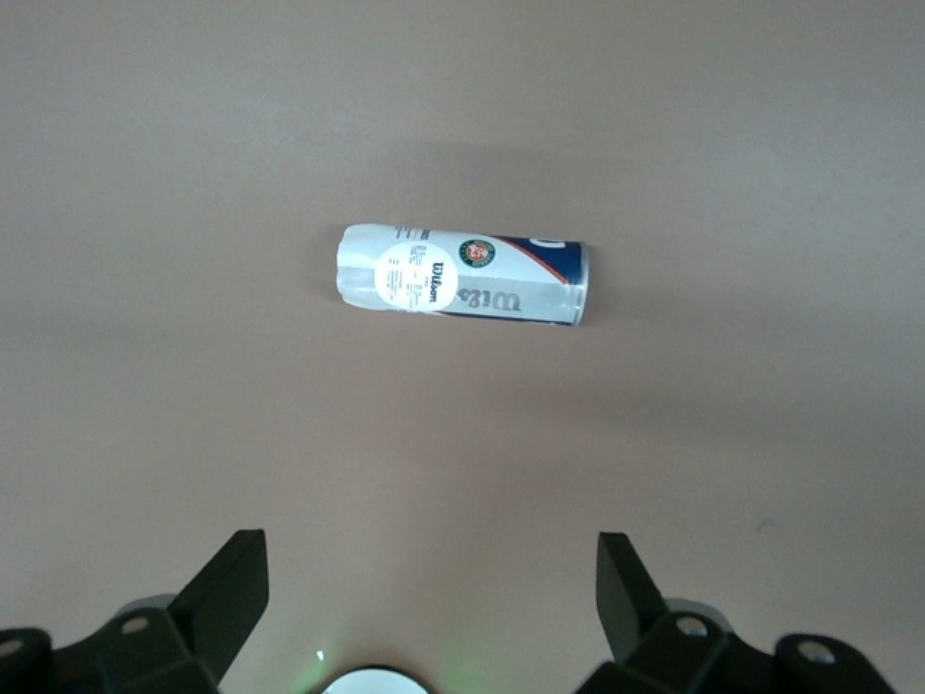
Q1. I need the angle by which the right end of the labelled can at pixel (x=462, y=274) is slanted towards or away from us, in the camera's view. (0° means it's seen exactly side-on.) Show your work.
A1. Ends: right (x=586, y=288); left (x=337, y=261)
Axis, left to right (right, down, forward): x=0.99, y=0.11, z=-0.02
Result: 2 degrees towards us

